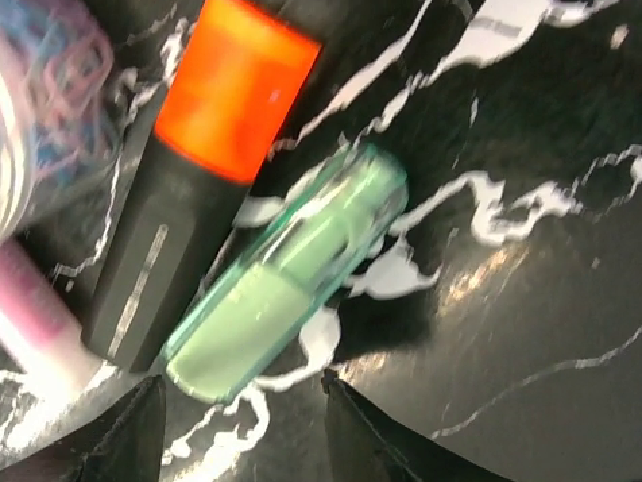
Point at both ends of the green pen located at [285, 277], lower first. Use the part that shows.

[185, 393] and [390, 155]

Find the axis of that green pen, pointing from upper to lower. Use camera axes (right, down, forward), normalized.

x=-0.64, y=0.74, z=0.23

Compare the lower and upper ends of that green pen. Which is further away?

Lower.

